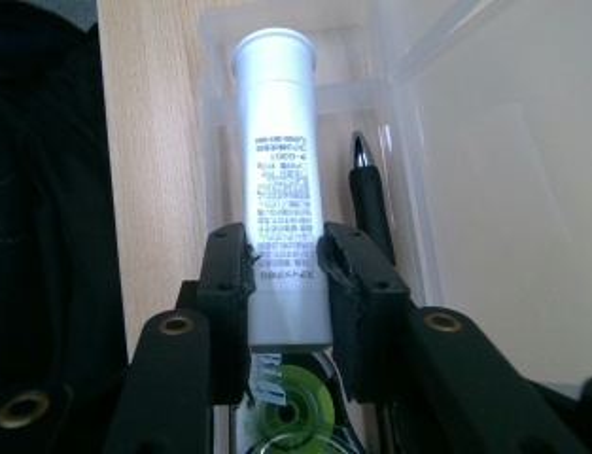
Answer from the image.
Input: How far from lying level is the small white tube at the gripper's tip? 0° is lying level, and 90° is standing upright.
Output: 1°.
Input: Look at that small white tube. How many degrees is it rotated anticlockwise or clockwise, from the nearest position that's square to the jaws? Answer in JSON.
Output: {"direction": "anticlockwise", "degrees": 4}
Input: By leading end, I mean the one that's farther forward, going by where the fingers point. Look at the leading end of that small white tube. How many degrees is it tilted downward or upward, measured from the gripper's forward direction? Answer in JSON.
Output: {"direction": "up", "degrees": 57}
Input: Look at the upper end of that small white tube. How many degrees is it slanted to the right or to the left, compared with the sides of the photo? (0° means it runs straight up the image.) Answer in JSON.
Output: {"direction": "left", "degrees": 4}
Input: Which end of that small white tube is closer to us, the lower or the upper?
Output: Lower.
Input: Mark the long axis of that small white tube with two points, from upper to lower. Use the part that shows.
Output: (269,29) and (294,351)
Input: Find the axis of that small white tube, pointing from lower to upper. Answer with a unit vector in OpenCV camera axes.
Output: (-0.08, -0.97, 0.25)
